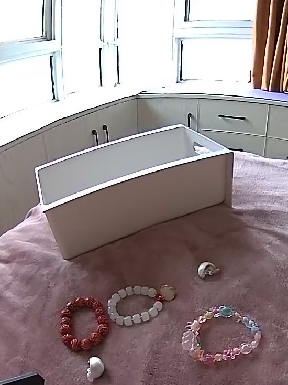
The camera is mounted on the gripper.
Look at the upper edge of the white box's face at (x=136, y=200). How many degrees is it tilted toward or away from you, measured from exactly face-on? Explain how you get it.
Normal (right, down, forward): x=0.37, y=0.49, z=-0.79
Result: Toward by 33 deg.
